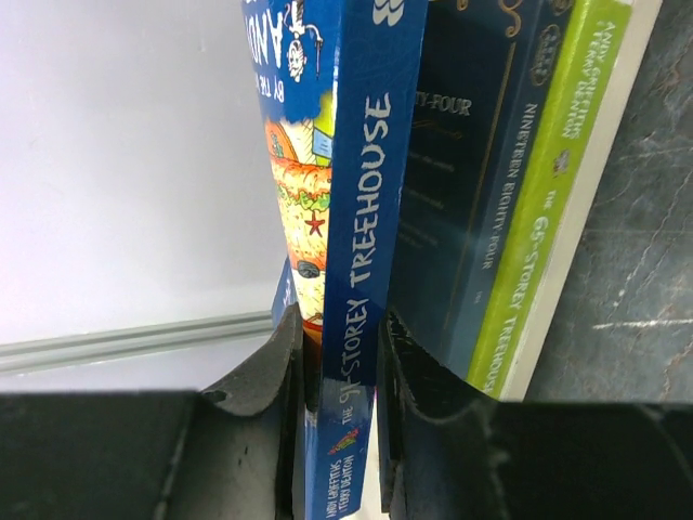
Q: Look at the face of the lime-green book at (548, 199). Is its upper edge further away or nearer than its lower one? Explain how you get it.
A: Normal (right, down, forward): [0.37, 0.42, -0.83]
Result: nearer
